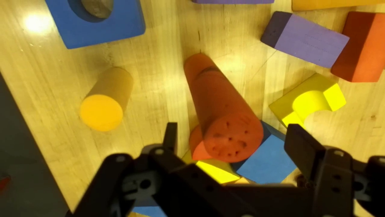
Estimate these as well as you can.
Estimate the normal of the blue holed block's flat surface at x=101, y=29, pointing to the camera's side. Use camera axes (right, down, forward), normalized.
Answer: x=0.13, y=0.44, z=-0.89
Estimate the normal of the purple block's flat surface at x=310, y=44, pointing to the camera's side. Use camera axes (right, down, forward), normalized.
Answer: x=0.12, y=0.46, z=-0.88
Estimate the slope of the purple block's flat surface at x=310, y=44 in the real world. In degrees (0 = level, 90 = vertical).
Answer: 1 deg
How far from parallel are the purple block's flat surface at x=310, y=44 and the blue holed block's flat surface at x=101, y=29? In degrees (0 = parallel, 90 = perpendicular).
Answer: 1 deg
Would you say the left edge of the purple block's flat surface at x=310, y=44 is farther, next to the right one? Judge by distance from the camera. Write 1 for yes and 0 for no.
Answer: 0
